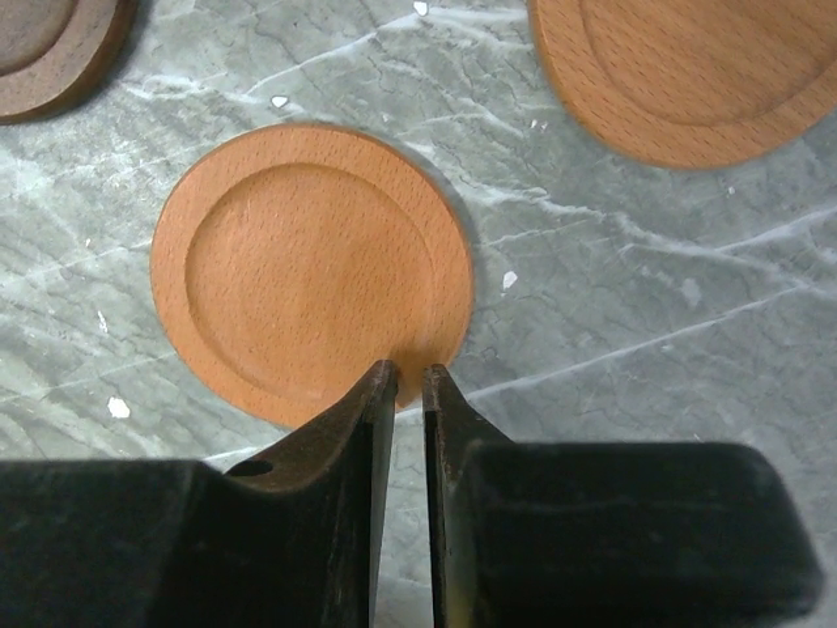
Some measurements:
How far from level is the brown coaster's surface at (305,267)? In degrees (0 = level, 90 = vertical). 1°
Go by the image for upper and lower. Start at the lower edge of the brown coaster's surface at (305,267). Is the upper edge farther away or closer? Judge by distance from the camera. Closer
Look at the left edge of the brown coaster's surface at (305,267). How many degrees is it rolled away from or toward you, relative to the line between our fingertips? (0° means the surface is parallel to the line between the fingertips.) 0°
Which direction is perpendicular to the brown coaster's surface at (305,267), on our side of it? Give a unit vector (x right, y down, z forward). (-0.01, 0.37, -0.93)
